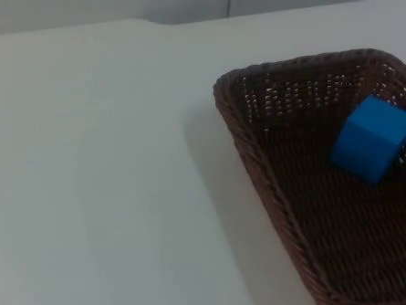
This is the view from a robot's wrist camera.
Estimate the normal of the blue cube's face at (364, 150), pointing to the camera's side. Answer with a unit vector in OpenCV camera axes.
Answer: (-0.60, 0.50, -0.62)
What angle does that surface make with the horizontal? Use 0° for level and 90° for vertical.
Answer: 88°
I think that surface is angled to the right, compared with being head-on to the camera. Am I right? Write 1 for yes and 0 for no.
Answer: 0
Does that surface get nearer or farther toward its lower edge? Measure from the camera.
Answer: Farther
